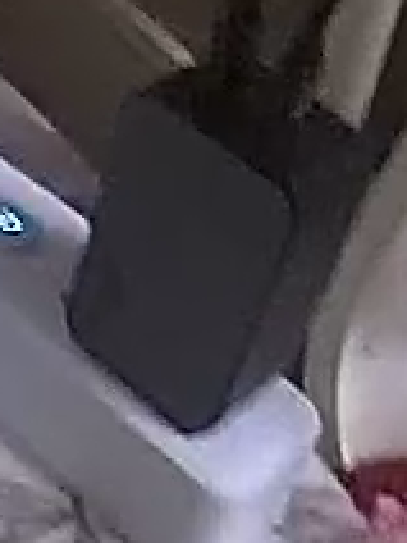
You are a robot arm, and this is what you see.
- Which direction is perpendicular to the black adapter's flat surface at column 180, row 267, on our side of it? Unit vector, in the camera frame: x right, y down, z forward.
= [-0.49, 0.39, -0.78]
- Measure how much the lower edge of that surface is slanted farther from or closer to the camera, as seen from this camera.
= 27 deg farther.
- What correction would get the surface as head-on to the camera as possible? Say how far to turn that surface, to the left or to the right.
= Turn it 33 deg right.
